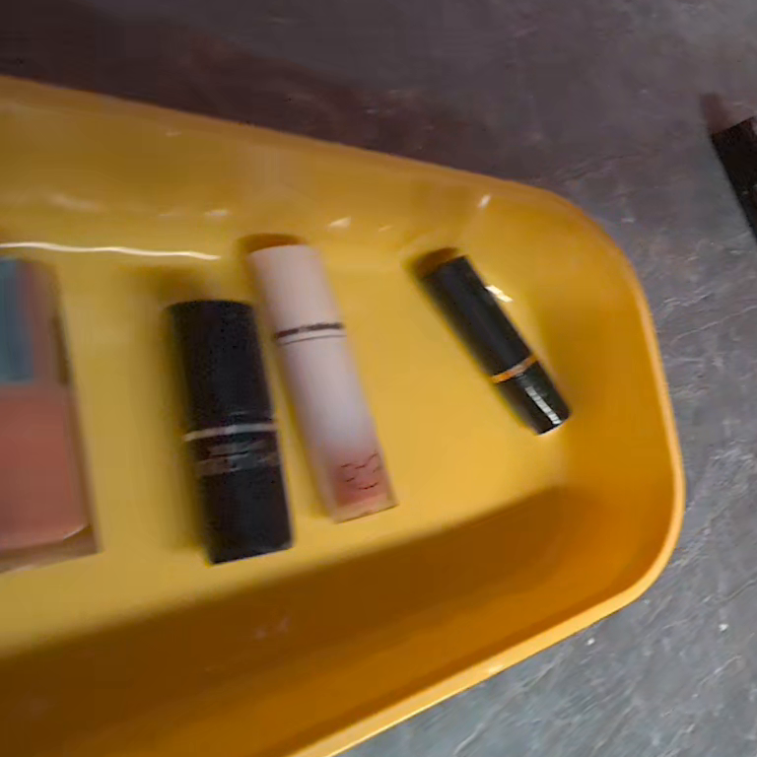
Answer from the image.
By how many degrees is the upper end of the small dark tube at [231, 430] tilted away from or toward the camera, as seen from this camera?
7° away from the camera
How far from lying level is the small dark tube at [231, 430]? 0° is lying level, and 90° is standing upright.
0°
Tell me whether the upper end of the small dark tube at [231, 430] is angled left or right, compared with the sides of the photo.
Left
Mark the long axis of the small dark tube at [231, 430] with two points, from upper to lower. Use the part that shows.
[212, 300] and [250, 556]
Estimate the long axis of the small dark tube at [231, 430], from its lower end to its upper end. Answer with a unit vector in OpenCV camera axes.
[-0.12, -0.98, 0.16]
